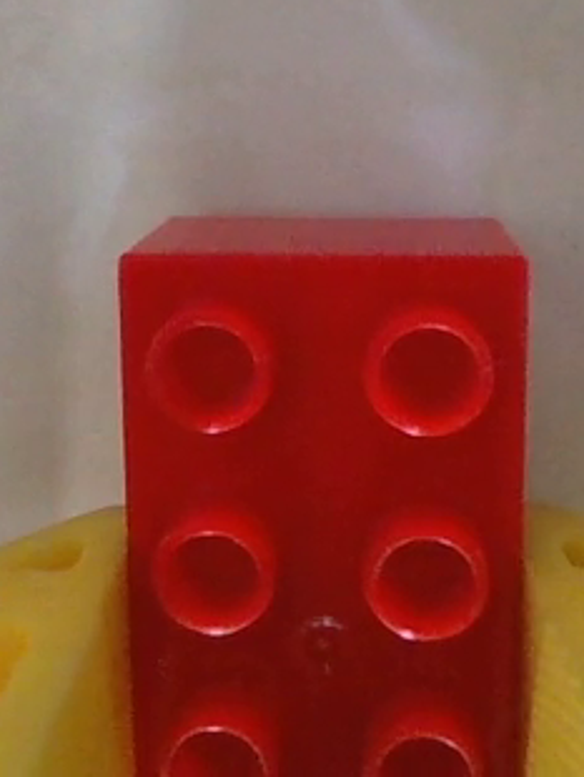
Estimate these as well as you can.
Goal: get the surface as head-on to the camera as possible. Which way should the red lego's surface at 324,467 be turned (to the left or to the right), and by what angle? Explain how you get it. Normal (right, down, forward): (-0.07, 0.28, -0.96)
Result: Turn it right by 2°
